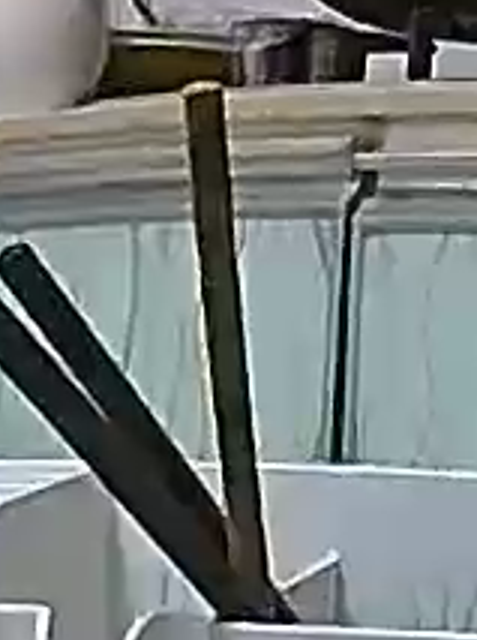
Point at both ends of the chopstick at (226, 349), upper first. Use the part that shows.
(202, 86) and (255, 614)
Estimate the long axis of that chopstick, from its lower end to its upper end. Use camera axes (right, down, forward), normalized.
[-0.11, -0.93, -0.36]
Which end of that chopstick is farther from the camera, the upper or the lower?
The lower end
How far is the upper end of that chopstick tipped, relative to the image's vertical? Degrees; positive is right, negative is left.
-6
